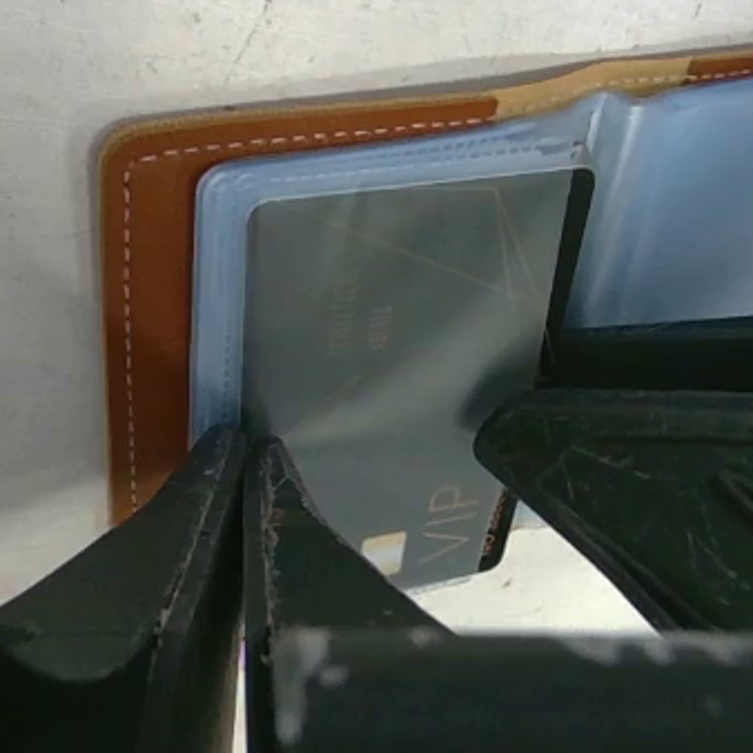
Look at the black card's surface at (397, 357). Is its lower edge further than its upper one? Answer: yes
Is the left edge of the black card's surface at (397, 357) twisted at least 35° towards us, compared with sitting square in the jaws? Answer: no
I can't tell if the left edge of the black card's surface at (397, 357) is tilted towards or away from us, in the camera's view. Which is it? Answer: towards
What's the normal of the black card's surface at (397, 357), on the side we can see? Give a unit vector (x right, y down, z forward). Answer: x=0.48, y=0.49, z=-0.73
